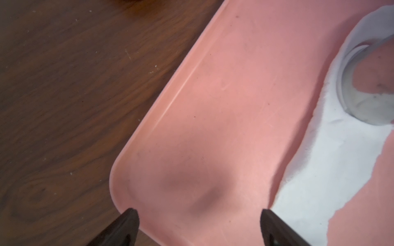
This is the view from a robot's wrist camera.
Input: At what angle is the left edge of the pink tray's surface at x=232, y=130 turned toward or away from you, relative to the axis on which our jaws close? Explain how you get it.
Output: Normal (right, down, forward): (0.01, 0.01, -1.00)
Line between the fingertips: (1.00, 0.00, 0.00)
Result: toward me by 1 deg
